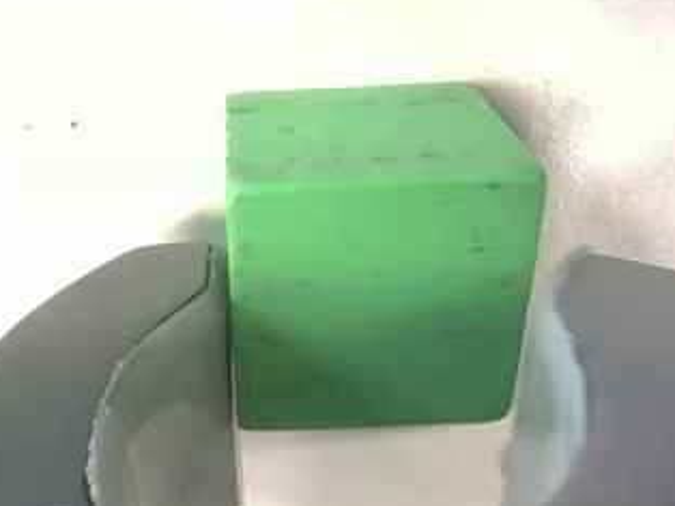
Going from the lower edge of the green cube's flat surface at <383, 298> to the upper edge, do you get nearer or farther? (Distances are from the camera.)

Nearer

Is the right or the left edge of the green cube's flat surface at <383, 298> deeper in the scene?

The right edge

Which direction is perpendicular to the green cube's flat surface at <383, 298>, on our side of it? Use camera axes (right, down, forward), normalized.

x=0.11, y=0.35, z=-0.93

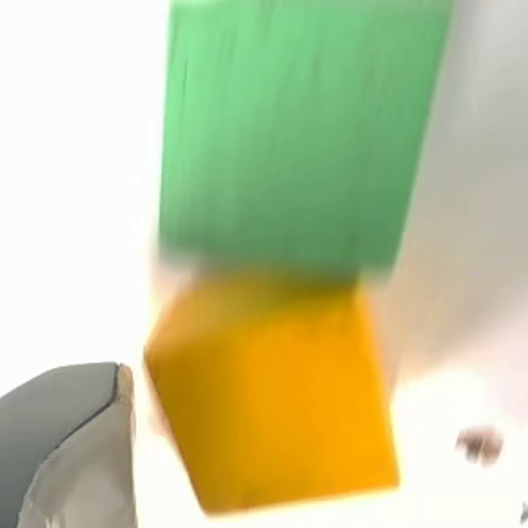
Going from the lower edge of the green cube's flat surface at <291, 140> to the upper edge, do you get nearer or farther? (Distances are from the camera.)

Nearer

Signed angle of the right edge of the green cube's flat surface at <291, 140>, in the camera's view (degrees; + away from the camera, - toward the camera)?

-5

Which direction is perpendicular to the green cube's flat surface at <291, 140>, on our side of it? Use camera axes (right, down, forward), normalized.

x=-0.12, y=0.30, z=-0.95

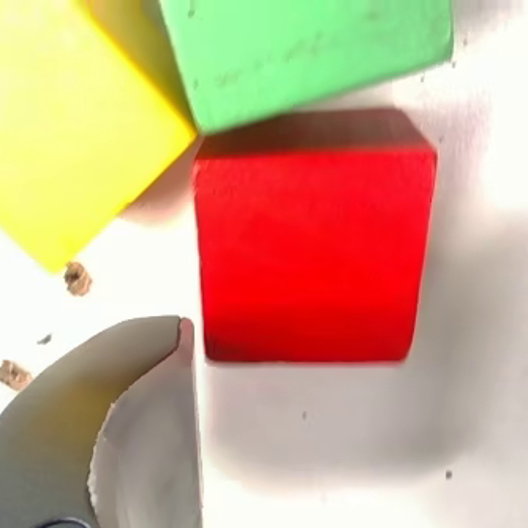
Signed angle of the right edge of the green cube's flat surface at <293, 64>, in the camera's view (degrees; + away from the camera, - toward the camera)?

-1

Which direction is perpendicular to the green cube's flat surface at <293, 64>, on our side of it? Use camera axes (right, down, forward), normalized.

x=-0.05, y=0.37, z=-0.93

